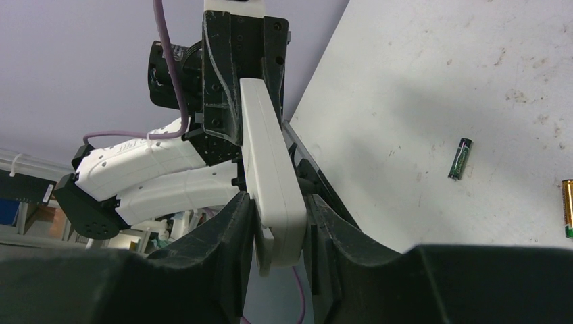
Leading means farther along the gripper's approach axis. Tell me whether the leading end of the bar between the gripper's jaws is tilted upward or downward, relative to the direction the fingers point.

Downward

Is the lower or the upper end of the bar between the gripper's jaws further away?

The upper end

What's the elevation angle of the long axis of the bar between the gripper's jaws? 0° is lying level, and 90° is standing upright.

3°

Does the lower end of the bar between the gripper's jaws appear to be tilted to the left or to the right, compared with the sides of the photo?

To the right

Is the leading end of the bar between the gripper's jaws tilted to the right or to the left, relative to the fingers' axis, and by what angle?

To the left by 11°

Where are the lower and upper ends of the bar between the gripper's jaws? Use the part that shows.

<294, 262> and <248, 77>

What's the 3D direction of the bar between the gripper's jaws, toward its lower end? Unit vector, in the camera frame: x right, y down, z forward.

(0.20, 0.64, -0.74)

